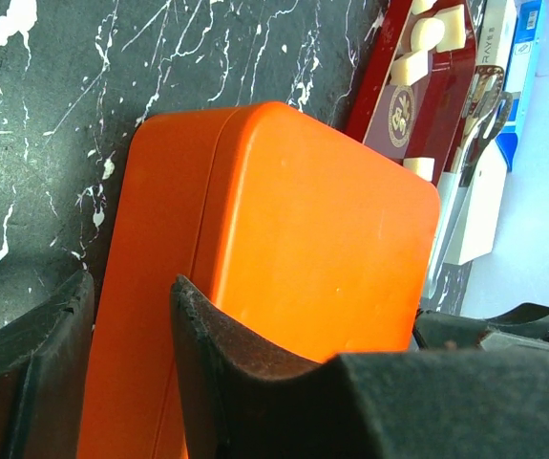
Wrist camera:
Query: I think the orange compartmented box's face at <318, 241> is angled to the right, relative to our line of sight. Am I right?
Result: yep
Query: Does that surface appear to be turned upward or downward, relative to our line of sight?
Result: downward
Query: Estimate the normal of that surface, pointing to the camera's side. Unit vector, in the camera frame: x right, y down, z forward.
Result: x=0.81, y=0.13, z=-0.57
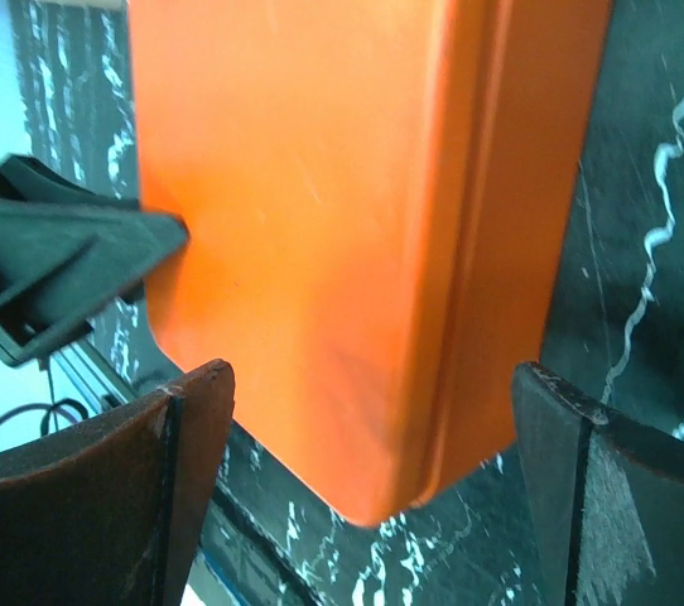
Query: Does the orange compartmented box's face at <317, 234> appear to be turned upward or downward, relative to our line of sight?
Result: downward
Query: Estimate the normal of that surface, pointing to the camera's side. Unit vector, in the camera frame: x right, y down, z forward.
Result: x=-0.79, y=0.16, z=-0.59
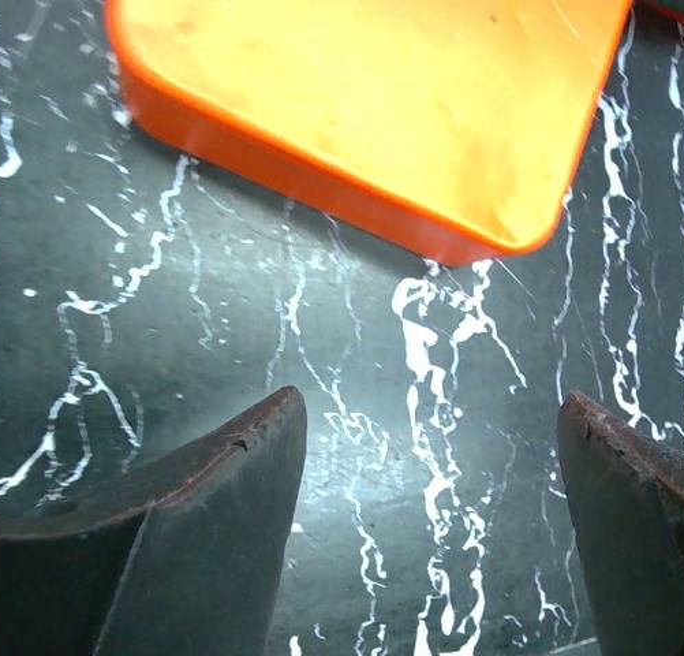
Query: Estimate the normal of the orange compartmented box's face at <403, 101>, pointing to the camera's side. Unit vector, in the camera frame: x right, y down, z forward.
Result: x=0.23, y=-0.01, z=-0.97
